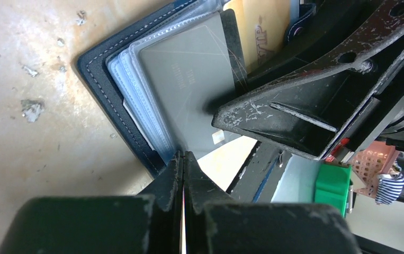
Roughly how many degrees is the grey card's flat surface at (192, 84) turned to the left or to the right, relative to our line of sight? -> 30 degrees right
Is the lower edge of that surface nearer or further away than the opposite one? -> further away
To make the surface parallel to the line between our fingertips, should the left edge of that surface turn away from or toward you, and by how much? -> turn it 27 degrees away from me
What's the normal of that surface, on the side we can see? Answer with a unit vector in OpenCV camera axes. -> x=0.51, y=0.45, z=-0.73
